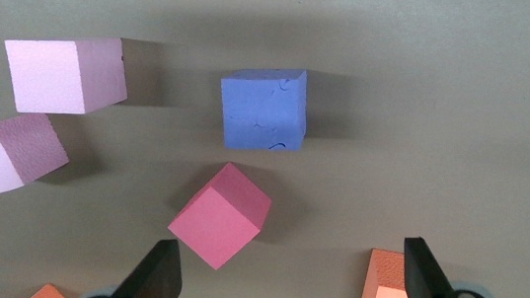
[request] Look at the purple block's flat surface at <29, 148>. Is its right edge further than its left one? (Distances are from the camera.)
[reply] yes
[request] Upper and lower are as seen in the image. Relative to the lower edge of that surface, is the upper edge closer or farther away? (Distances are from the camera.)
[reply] farther away
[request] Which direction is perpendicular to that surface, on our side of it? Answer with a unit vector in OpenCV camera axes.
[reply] x=0.92, y=-0.29, z=-0.27
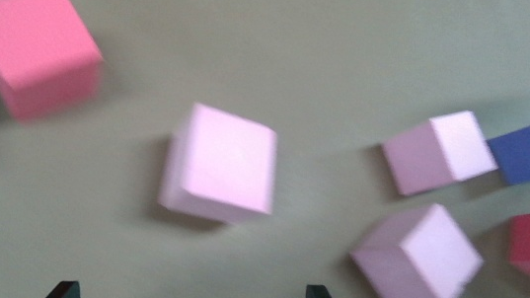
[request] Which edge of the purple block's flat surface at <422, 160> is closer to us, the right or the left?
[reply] the right edge
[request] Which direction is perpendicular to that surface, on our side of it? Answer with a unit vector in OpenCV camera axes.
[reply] x=-0.83, y=0.18, z=-0.53
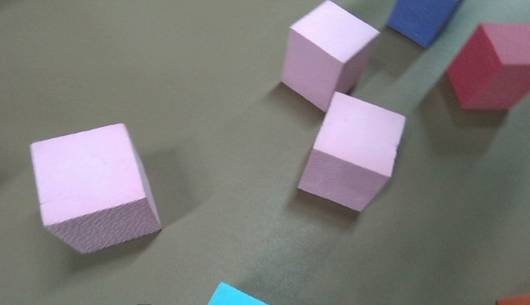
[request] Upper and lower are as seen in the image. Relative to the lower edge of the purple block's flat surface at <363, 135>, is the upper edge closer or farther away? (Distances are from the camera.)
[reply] farther away
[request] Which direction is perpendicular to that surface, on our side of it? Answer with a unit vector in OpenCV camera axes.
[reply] x=0.09, y=-0.55, z=-0.83
